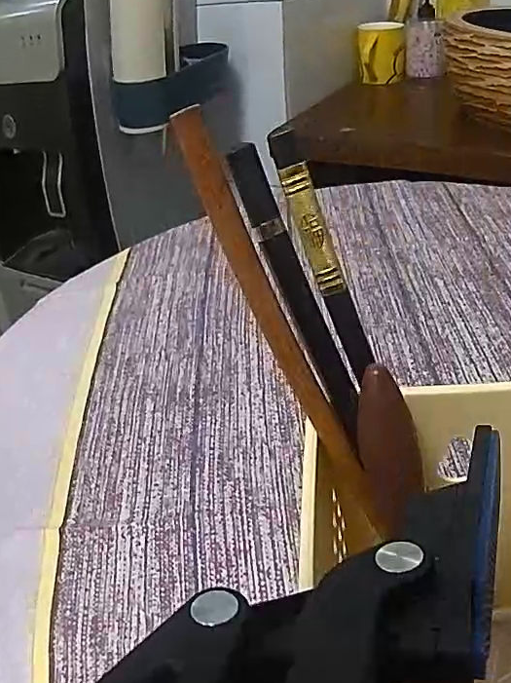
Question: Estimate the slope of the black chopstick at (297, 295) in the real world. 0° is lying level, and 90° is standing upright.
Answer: 60 degrees.

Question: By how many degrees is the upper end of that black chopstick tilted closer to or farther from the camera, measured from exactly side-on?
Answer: Closer to the camera by 8 degrees.

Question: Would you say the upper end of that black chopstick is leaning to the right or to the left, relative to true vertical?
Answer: To the left.

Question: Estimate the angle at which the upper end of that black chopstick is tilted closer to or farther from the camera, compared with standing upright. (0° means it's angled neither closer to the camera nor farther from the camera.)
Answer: Farther from the camera by 26 degrees.

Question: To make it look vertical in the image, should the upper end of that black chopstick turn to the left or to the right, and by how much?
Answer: Turn it to the right by 24 degrees.

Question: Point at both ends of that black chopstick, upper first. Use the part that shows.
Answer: (238, 147) and (366, 440)

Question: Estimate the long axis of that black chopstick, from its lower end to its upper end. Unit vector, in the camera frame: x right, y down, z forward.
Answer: (-0.43, -0.89, -0.16)

